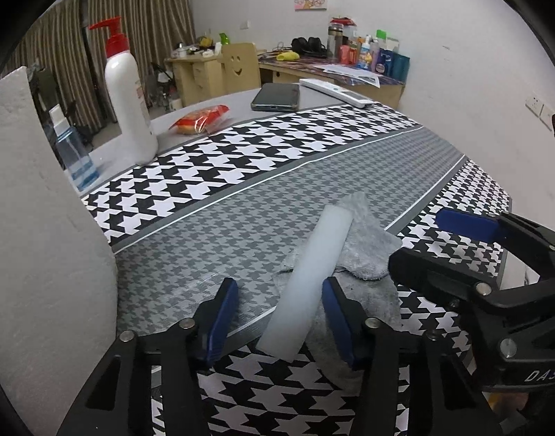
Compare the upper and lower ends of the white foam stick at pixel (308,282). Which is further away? the upper end
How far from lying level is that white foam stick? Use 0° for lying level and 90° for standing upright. 7°
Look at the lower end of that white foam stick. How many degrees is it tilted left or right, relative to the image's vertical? 24° left
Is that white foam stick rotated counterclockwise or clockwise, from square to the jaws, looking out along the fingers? clockwise
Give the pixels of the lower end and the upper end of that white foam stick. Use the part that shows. (273,356) and (339,206)
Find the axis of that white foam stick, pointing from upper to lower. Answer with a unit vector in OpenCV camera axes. [-0.43, 0.76, -0.48]
